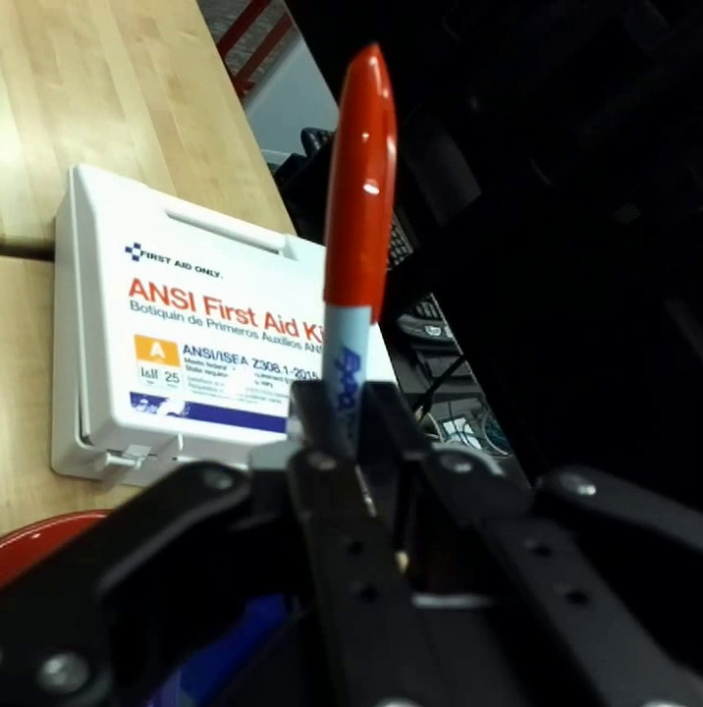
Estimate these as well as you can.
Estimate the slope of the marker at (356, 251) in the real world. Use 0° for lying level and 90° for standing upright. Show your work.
Ends: lower (337, 441); upper (376, 44)
Axis, upper to lower (right, down, forward): x=-0.10, y=0.99, z=0.10
Up: x=0.65, y=-0.51, z=-0.56
Result: 38°

